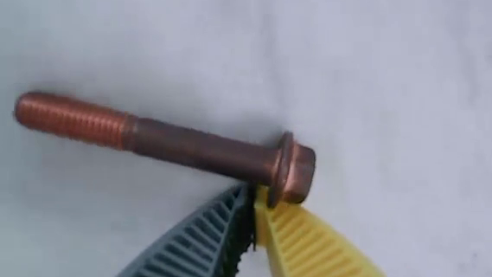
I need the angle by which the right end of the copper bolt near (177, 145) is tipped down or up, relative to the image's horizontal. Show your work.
Ends: right (313, 178); left (14, 105)
Result: 14° down
